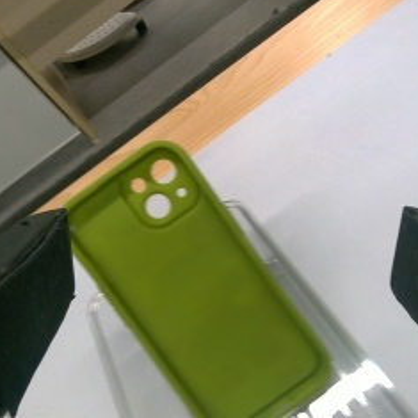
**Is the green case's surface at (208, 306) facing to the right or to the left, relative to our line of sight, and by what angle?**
1° right

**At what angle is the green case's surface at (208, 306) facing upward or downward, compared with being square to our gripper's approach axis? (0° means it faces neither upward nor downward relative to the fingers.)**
14° up

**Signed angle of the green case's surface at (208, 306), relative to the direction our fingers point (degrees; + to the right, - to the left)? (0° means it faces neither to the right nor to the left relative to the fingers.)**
-1

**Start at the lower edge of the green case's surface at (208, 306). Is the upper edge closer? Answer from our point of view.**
yes

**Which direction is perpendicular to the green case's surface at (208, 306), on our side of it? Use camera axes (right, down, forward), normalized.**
[0.02, 0.07, -1.00]

